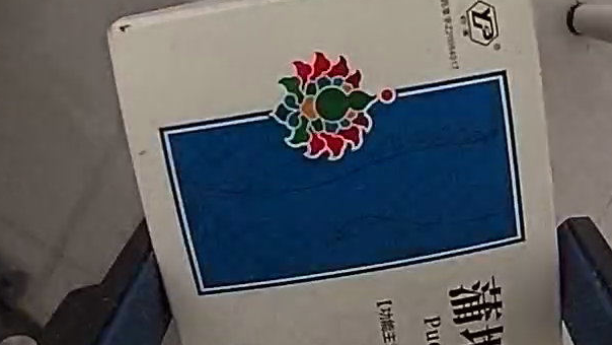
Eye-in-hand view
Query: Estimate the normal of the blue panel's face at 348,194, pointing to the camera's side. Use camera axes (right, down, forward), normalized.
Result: (-0.02, 0.30, -0.95)
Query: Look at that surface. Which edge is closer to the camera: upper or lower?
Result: Upper.
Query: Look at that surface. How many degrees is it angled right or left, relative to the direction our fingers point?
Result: Right by 3 degrees.
